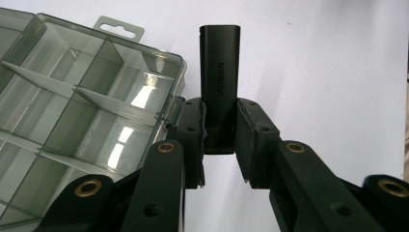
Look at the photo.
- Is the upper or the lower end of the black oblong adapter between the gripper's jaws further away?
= the lower end
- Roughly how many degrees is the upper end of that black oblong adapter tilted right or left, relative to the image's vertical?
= 2° left
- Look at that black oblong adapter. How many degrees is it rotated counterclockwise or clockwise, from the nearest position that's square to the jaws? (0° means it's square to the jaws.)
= 3° counterclockwise
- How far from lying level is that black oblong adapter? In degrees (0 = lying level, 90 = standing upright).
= 39°
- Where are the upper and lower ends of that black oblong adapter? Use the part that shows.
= (218, 25) and (221, 154)
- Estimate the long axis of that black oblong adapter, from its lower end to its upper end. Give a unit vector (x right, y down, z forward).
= (-0.05, -0.94, -0.35)
